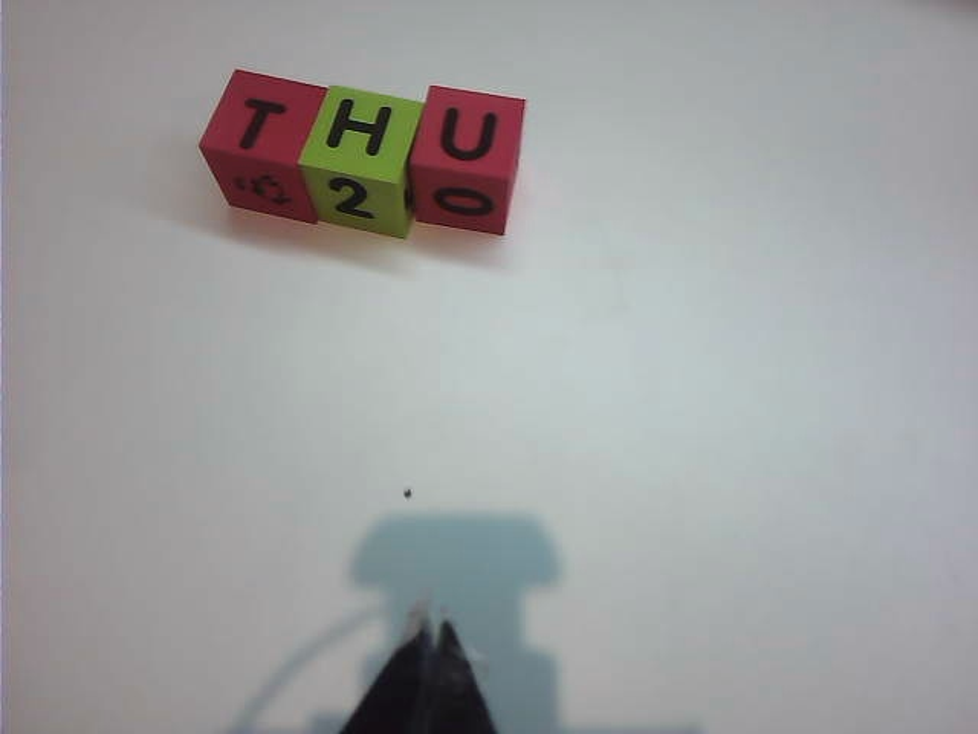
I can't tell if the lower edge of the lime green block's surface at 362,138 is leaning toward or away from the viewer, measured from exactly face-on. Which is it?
Toward
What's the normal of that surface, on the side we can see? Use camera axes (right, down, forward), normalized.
[0.01, -0.37, -0.93]
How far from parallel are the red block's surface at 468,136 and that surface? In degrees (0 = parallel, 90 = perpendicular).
1°
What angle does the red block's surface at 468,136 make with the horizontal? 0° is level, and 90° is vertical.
2°
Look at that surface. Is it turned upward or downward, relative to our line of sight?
Up
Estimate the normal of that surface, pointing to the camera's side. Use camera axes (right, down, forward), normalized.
[0.01, -0.36, -0.93]
